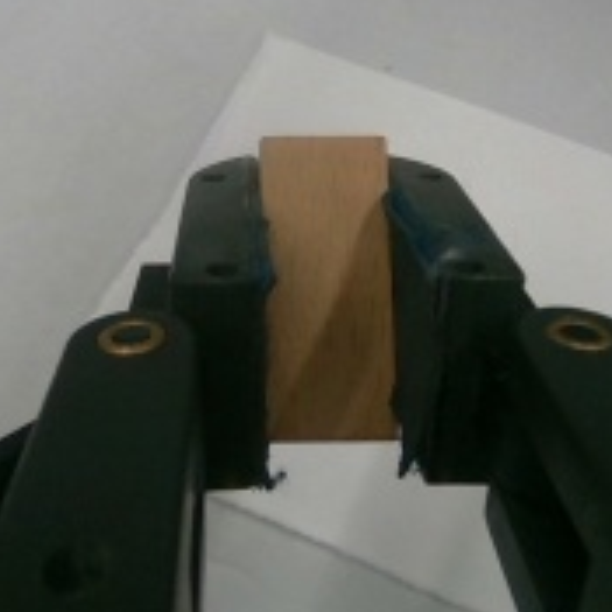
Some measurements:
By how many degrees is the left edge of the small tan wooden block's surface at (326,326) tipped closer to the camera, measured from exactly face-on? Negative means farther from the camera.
4
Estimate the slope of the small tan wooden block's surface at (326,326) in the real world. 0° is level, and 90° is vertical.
19°.
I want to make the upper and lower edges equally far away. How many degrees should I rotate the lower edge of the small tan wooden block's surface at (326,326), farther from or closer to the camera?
Turn it 5° closer to the camera.
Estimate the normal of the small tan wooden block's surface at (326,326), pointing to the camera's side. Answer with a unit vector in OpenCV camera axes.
x=0.05, y=0.05, z=-1.00
